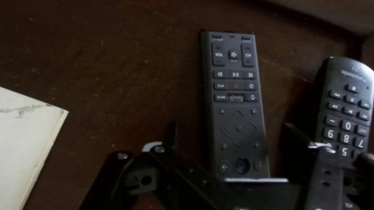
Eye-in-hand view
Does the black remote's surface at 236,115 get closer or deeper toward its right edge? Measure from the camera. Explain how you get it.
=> Normal (right, down, forward): (0.14, -0.19, -0.97)
Result: Deeper.
